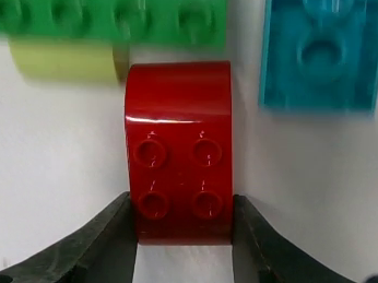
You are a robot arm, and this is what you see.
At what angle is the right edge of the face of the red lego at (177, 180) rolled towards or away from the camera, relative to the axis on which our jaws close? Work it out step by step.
Normal (right, down, forward): x=-0.07, y=0.36, z=-0.93
Line between the fingertips: x=1.00, y=0.00, z=-0.04
Result: 2° towards
